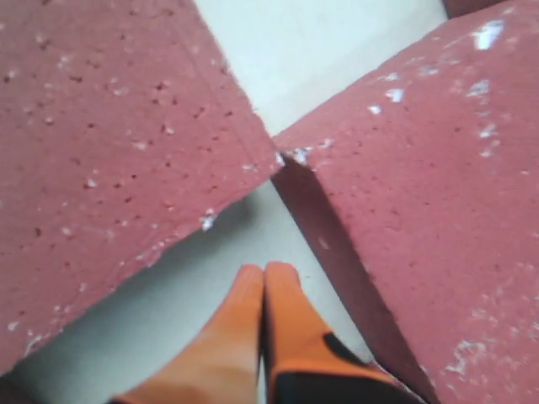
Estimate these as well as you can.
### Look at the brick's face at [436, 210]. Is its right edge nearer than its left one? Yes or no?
no

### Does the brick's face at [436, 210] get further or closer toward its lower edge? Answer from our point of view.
further

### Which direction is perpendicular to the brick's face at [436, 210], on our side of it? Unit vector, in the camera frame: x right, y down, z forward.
x=0.38, y=0.16, z=-0.91

